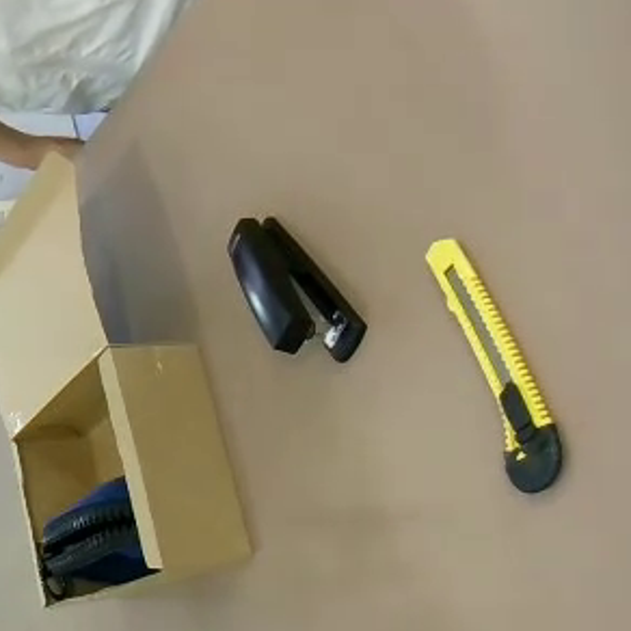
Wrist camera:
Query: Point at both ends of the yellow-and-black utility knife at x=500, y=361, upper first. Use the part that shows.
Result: x=439, y=241 and x=551, y=485
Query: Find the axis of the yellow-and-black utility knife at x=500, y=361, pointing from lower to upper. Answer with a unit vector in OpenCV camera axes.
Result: x=-0.37, y=-0.83, z=0.42
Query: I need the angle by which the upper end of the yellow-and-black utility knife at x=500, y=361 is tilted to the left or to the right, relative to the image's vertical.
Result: To the left by 25 degrees
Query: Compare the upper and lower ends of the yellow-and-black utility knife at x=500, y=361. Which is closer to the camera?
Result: The lower end
